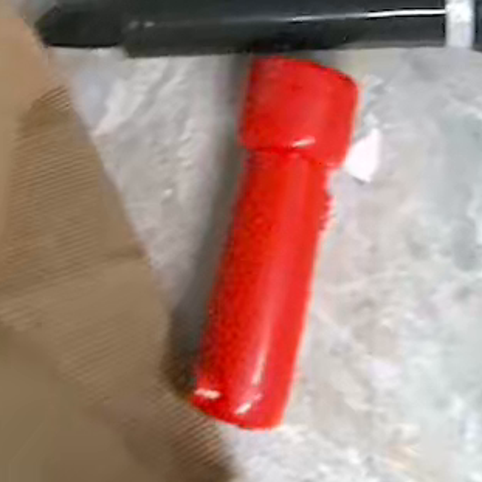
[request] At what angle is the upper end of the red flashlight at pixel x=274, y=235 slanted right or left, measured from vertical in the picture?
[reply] 11° right
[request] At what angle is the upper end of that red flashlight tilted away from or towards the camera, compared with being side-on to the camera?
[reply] 1° away
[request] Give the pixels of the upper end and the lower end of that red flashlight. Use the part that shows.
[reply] x=307, y=62 and x=237, y=426
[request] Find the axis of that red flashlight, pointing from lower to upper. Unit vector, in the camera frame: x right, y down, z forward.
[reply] x=0.21, y=-0.98, z=0.00
